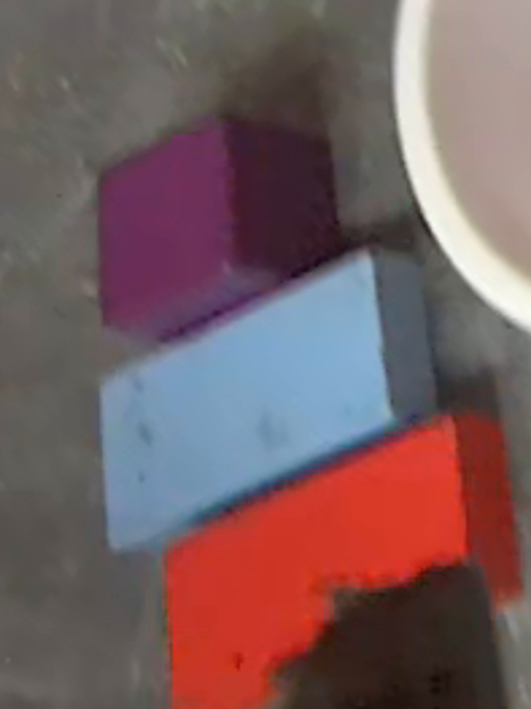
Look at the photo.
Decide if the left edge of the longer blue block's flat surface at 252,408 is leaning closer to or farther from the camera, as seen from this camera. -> Farther
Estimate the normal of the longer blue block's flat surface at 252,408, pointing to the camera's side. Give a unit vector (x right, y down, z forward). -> [-0.65, -0.09, -0.76]
